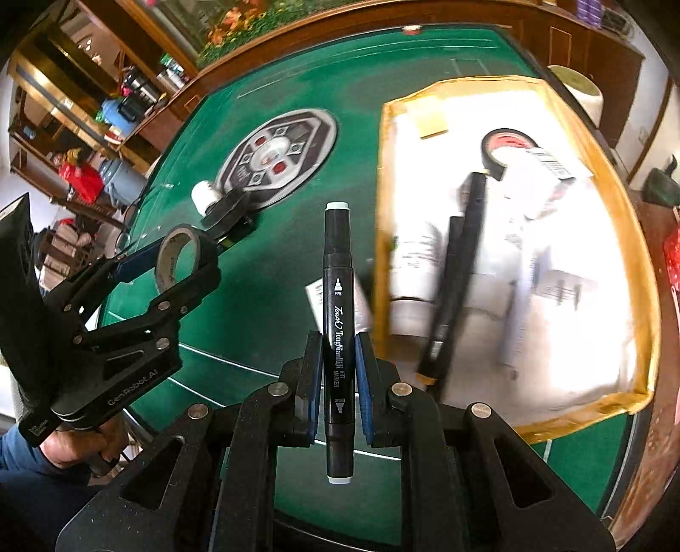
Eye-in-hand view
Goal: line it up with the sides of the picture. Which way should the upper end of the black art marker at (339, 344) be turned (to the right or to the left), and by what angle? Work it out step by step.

Ends: upper (337, 202); lower (340, 484)
Result: Turn it 1 deg to the right

